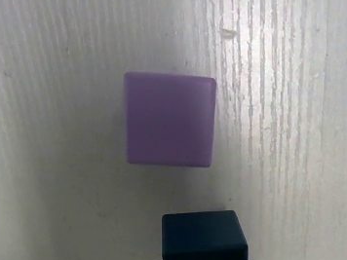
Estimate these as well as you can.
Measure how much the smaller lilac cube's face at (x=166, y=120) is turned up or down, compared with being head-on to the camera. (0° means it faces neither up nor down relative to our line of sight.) 5 degrees down
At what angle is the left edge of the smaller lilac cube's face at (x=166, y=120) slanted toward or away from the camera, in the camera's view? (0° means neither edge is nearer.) 2 degrees away
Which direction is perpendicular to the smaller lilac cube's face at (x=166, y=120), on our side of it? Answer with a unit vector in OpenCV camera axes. (-0.01, 0.11, -0.99)
